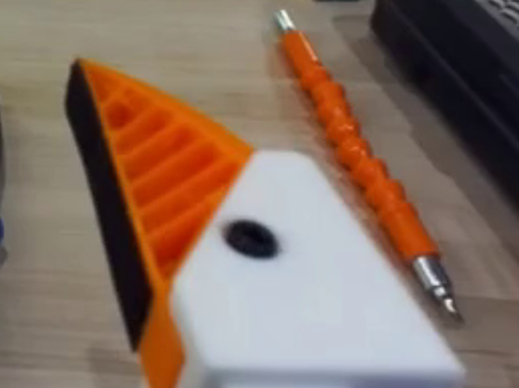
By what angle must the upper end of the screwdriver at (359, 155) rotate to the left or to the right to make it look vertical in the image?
Turn it 31 degrees right
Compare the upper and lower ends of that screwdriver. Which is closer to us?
Lower
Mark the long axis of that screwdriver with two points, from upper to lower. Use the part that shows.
(275, 12) and (459, 322)
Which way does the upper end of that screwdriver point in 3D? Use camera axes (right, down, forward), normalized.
[-0.27, -0.76, 0.59]
